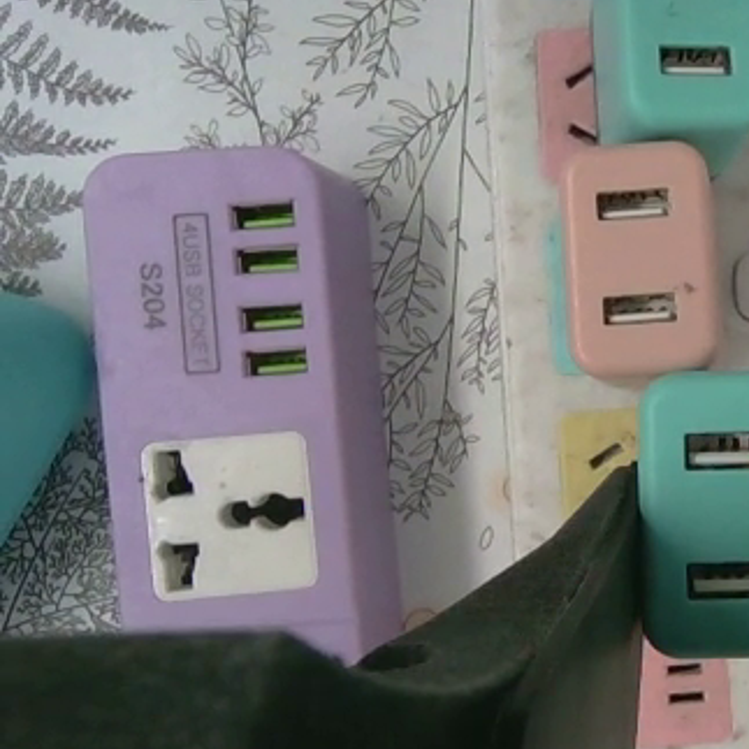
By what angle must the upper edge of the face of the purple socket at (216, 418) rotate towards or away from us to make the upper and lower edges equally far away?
turn it away from us by 3 deg
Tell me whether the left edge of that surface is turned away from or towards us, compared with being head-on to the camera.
away
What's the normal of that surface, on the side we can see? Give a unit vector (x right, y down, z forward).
x=-0.28, y=0.01, z=-0.96
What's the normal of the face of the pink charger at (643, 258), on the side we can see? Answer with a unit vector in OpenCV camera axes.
x=-0.35, y=-0.01, z=-0.94
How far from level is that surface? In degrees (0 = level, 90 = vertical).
4 deg
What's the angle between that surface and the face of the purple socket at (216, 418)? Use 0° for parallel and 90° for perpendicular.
4 deg
